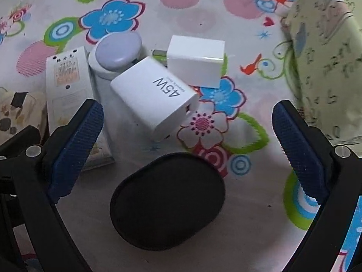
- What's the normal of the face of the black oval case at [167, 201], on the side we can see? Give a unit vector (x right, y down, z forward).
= (-0.06, -0.45, -0.89)
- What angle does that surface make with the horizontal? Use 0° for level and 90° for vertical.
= 3 degrees
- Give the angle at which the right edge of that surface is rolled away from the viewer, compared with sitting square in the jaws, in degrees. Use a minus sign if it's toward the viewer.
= -3
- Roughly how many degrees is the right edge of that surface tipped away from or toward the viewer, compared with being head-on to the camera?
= Toward by 7 degrees
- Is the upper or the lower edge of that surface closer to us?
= Lower
